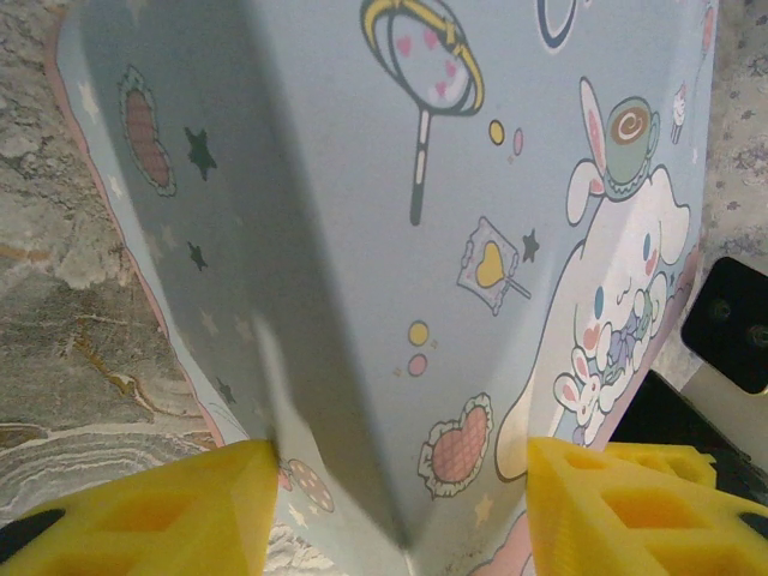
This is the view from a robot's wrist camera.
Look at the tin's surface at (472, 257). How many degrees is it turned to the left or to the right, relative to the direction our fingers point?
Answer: to the right by 44°
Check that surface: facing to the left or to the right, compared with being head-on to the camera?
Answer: to the right
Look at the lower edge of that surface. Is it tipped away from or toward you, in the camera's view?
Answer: away from me
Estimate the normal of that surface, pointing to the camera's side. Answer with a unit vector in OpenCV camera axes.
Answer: [0.68, 0.15, -0.72]
